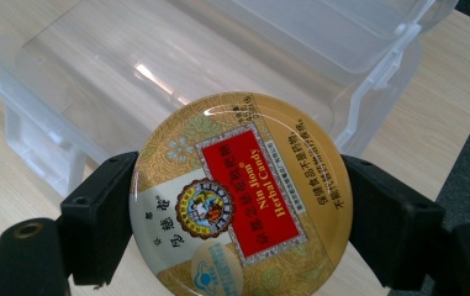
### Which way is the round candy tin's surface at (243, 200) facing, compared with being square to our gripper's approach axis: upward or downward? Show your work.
Normal (right, down, forward): [0.07, -0.23, -0.97]
Fingers: [-0.10, -0.31, 0.95]
Result: Upward.

